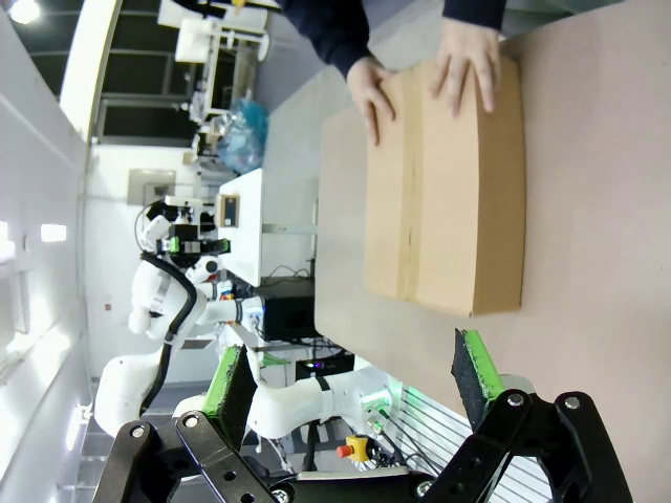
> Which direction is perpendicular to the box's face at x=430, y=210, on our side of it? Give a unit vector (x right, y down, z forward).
(-0.89, -0.01, -0.46)
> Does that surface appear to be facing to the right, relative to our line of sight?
No.
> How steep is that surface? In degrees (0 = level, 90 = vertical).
1°.
